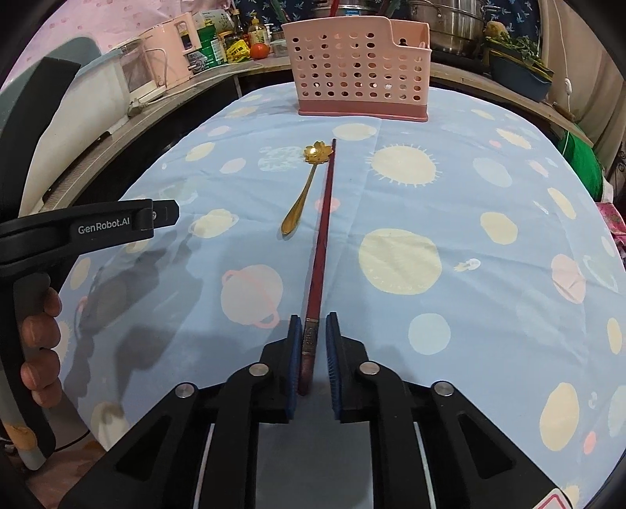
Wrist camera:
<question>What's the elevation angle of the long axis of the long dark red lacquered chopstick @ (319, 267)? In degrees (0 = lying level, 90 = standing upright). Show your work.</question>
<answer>Ends: upper (334, 138); lower (303, 395)
Axis, lower to upper (right, down, forward): [0.11, -0.80, 0.59]
Up: [-0.13, -0.59, -0.80]
Result: 1 deg.</answer>
